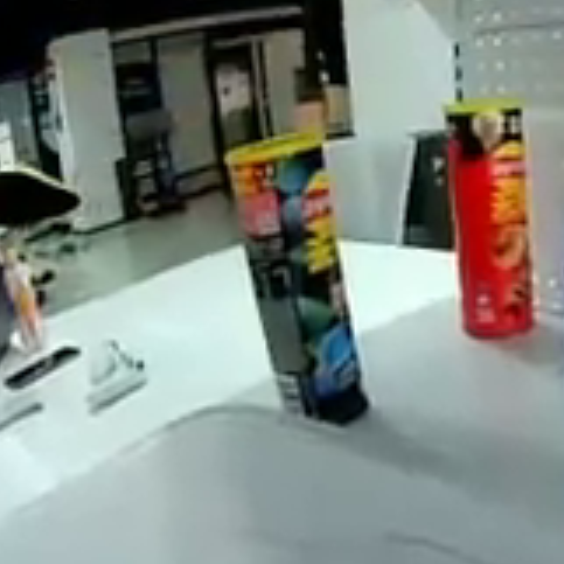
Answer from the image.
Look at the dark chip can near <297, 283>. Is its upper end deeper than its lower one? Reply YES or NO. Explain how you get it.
Ends: upper <271, 138>; lower <330, 427>
Axis, lower to upper (right, down, forward): [-0.22, -0.95, -0.24]
Result: NO
